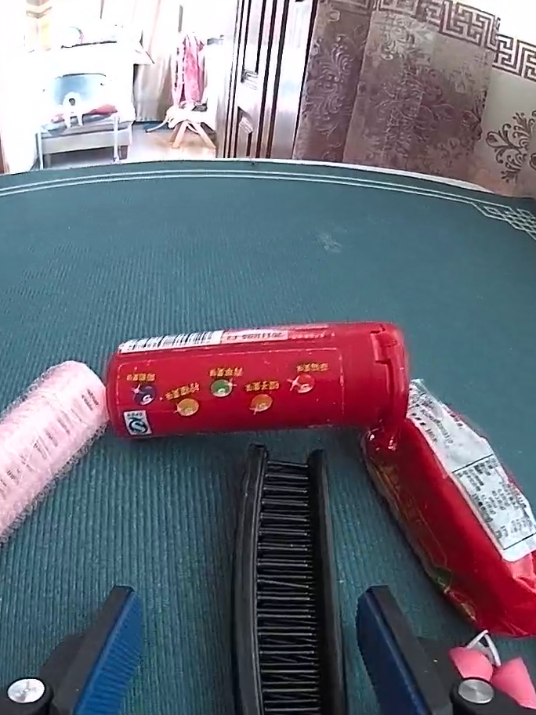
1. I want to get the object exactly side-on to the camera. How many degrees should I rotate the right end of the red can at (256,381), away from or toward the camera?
Turn it 5 degrees away from the camera
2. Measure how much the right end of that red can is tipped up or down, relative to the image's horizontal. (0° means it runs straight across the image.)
4 degrees up
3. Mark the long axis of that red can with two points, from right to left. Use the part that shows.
(407,373) and (106,395)
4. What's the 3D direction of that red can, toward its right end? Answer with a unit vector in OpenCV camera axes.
(1.00, -0.08, -0.05)
